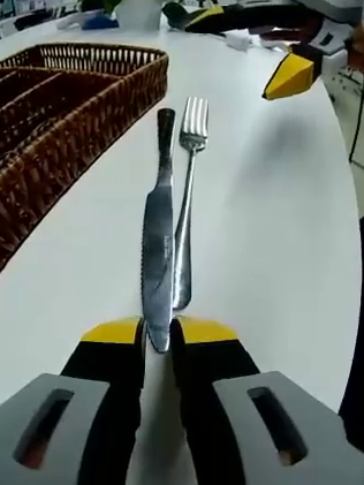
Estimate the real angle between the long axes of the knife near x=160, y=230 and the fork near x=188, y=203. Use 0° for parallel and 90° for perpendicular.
5 deg
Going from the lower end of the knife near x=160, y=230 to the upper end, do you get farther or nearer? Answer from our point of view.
Farther
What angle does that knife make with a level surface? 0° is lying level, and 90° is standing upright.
0 deg
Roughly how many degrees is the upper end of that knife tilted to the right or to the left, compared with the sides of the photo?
3 deg to the right
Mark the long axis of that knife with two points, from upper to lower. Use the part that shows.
x=166, y=108 and x=152, y=351
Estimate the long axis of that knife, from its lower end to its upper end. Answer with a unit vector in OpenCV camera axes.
x=0.00, y=-0.86, z=0.51
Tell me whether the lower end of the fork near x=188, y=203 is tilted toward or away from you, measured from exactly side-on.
Toward me
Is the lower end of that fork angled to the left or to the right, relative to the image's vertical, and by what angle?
5 deg to the left
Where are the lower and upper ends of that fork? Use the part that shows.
x=175, y=309 and x=195, y=97
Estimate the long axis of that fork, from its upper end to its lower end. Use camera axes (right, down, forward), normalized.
x=-0.10, y=0.86, z=-0.50
